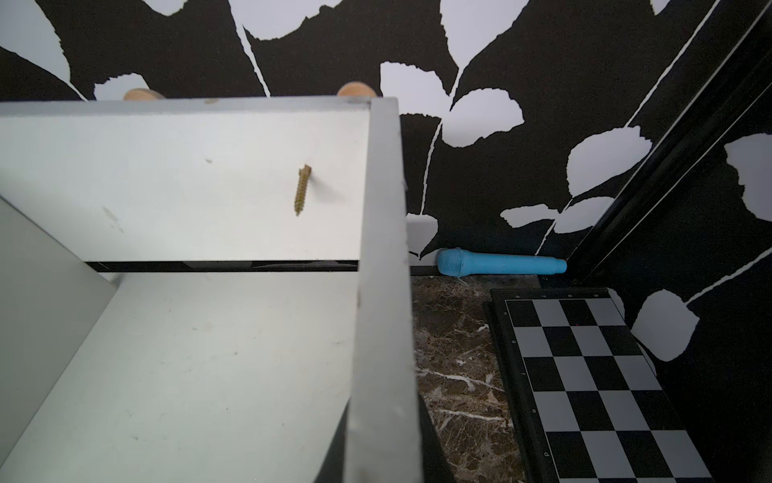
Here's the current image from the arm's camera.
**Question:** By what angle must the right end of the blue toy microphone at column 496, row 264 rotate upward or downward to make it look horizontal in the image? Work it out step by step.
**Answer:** Ends: right column 566, row 267; left column 436, row 262
Result: turn it upward by 2°

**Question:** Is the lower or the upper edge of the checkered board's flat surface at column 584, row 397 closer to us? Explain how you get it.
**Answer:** Normal (right, down, forward): [-0.01, -0.64, -0.77]
Result: the lower edge

